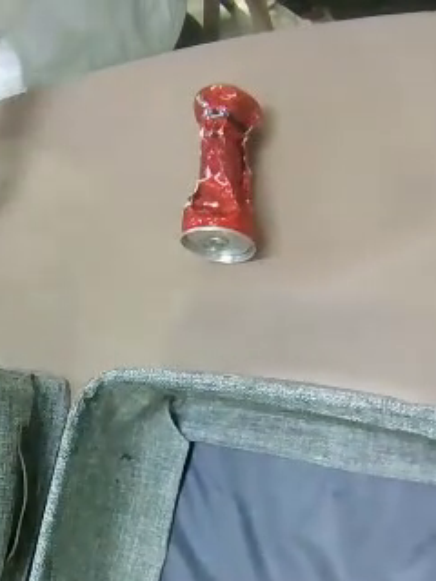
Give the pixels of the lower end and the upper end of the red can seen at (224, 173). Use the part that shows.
(216, 261) and (229, 85)
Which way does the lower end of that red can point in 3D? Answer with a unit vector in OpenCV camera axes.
(-0.11, 0.94, -0.33)
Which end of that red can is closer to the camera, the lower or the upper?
Lower
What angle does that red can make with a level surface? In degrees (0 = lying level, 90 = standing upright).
0°
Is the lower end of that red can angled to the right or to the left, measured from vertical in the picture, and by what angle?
4° left
